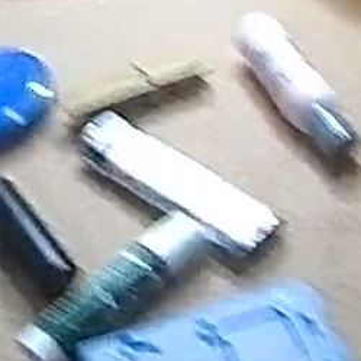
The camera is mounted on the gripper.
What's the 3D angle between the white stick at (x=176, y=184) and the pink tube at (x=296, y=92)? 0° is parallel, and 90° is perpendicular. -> 25 degrees
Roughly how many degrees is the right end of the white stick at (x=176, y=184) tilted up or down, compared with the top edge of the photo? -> 30 degrees down
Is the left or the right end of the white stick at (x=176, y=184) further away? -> the left end
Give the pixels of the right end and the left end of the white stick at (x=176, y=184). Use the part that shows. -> (x=271, y=237) and (x=81, y=130)
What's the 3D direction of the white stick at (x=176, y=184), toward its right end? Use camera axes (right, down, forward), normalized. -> x=0.75, y=0.42, z=-0.50
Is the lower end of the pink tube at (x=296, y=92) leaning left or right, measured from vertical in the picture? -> right
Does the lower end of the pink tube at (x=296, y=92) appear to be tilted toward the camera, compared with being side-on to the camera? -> yes
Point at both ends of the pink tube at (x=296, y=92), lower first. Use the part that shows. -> (x=352, y=165) and (x=240, y=19)
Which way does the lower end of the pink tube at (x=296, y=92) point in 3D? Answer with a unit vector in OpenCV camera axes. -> x=0.44, y=0.71, z=-0.55
